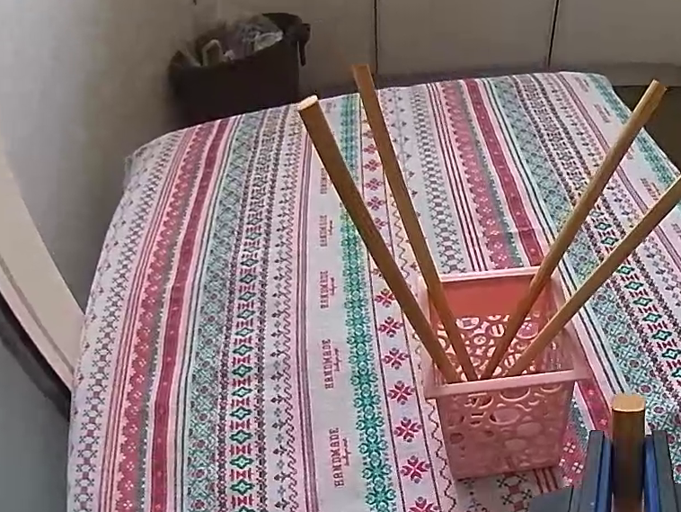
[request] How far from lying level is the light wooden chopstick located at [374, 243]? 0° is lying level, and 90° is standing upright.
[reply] 74°
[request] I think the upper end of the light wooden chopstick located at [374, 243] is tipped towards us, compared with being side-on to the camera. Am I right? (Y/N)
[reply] Y
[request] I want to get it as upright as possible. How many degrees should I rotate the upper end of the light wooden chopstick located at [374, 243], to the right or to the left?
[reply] turn it 16° right
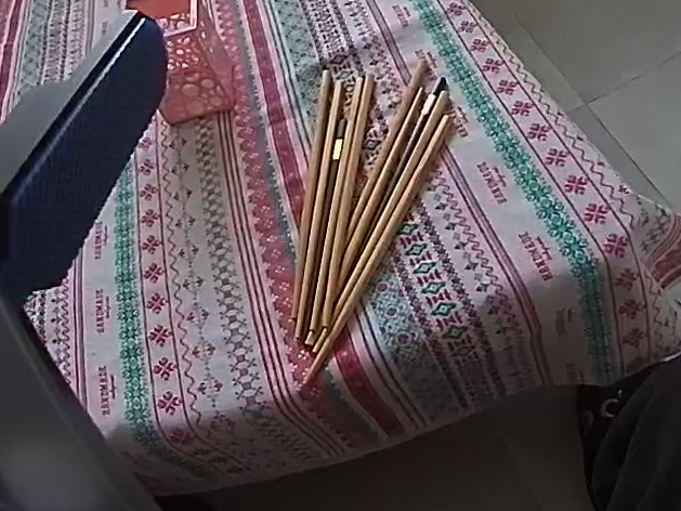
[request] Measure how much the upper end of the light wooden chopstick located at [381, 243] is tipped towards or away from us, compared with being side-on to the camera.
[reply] 23° away
